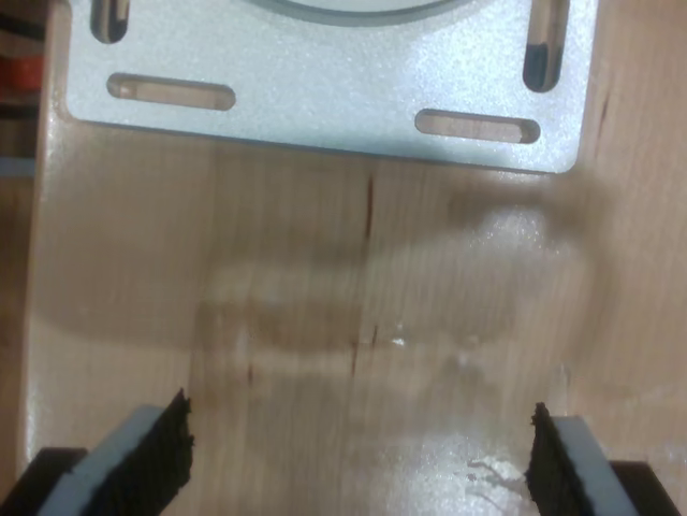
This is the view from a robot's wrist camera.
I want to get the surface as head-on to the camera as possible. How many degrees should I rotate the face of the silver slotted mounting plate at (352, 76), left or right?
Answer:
0 degrees.
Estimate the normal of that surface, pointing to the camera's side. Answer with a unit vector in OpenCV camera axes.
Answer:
[-0.01, 0.12, -0.99]
